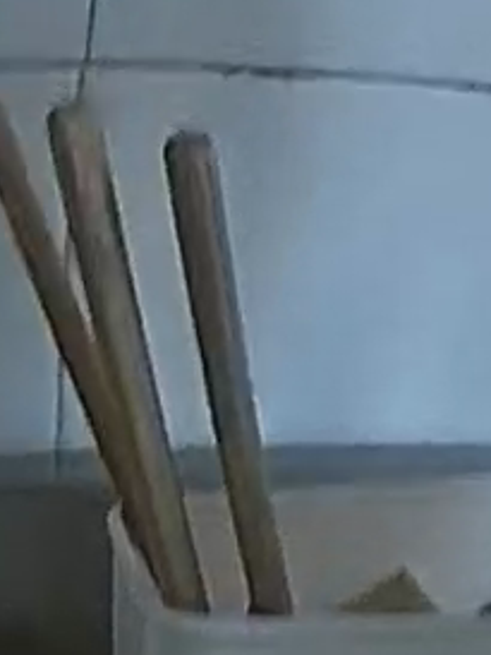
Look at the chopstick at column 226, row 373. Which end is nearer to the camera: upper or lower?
Upper

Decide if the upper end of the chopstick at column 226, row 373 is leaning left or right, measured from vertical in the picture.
Left

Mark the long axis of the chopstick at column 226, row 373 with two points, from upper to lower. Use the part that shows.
column 187, row 129 and column 273, row 617

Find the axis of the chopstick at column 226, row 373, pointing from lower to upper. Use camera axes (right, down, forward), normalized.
x=-0.13, y=-0.76, z=-0.64

